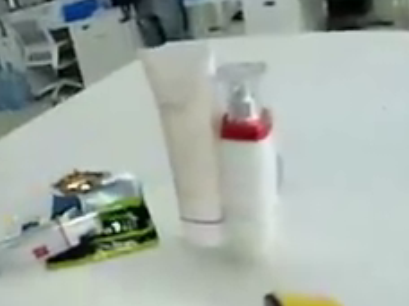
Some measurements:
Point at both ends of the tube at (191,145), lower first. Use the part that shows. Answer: (203,247) and (175,43)
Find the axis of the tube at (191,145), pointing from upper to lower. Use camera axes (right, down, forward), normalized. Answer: x=0.11, y=0.90, z=0.42
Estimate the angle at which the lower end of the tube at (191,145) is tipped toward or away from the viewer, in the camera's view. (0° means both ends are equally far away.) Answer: 25 degrees away from the viewer.
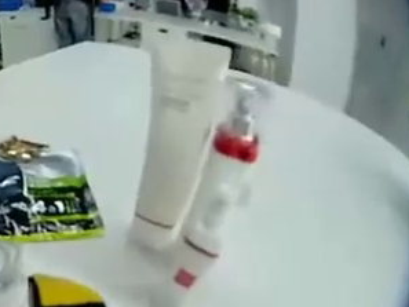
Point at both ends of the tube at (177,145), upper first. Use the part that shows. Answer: (192,40) and (146,246)
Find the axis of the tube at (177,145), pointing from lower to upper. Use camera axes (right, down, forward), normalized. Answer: x=0.27, y=-0.88, z=-0.40
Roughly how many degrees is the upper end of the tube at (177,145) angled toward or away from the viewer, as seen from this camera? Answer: 27 degrees toward the viewer.
